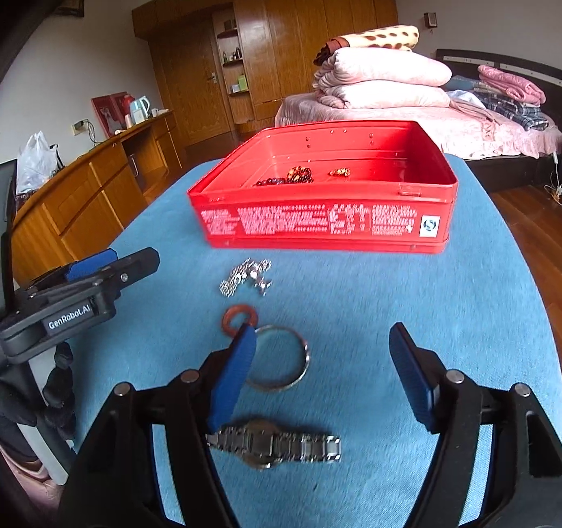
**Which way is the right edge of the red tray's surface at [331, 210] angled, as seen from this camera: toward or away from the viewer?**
Toward the viewer

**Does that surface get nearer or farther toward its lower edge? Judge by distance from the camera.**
Farther

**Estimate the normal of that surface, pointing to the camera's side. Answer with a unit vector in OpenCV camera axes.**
[-0.28, 0.70, -0.66]

